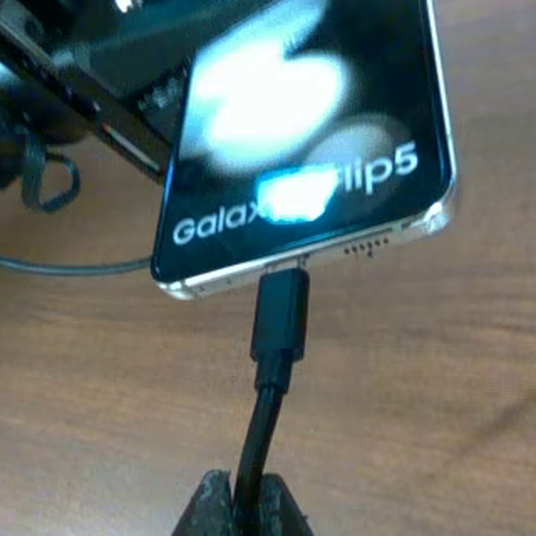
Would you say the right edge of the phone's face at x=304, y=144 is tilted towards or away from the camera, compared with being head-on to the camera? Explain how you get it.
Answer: Normal (right, down, forward): x=-0.46, y=-0.40, z=-0.79
Result: towards
